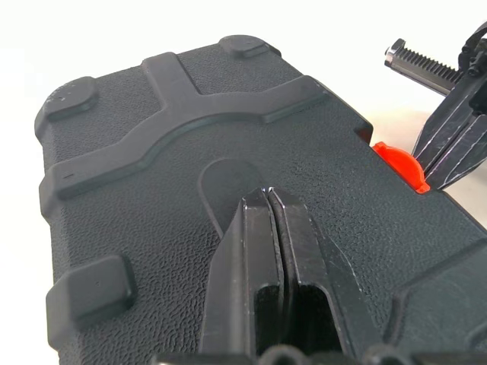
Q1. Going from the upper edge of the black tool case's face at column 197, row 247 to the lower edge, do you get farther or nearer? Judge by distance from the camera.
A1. Nearer.

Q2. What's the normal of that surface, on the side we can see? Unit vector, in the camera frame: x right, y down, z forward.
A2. x=-0.03, y=-0.58, z=-0.82

